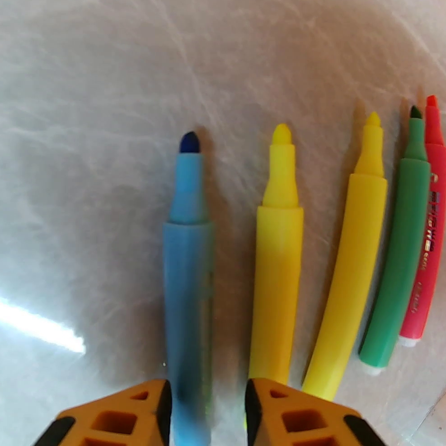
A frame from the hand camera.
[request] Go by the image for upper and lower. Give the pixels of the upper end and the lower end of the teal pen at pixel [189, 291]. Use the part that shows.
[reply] [190, 132] and [190, 445]
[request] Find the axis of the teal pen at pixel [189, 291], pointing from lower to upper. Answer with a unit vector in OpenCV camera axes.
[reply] [0.02, -0.99, -0.10]
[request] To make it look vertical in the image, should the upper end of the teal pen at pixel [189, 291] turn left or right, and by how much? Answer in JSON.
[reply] {"turn": "none", "degrees": 0}
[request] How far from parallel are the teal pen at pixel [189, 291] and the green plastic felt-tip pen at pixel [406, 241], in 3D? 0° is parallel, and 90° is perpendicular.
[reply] 9 degrees
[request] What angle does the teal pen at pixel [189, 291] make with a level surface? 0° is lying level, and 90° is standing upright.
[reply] 2 degrees
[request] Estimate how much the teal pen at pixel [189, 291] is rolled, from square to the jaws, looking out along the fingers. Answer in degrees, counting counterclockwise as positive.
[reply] -1
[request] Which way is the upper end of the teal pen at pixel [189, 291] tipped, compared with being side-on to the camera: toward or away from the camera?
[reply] Toward
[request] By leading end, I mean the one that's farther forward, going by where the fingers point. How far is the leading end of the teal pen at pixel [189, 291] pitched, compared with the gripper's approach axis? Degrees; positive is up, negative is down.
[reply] 70
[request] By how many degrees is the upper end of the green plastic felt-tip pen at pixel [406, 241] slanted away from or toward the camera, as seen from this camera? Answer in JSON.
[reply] {"direction": "toward", "degrees": 1}
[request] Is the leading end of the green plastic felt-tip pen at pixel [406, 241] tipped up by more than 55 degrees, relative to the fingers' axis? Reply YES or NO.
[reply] YES
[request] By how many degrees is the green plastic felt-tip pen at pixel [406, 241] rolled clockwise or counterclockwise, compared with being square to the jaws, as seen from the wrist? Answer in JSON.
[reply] {"direction": "clockwise", "degrees": 10}
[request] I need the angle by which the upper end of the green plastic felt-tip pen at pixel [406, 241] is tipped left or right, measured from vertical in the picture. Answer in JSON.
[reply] {"direction": "right", "degrees": 11}
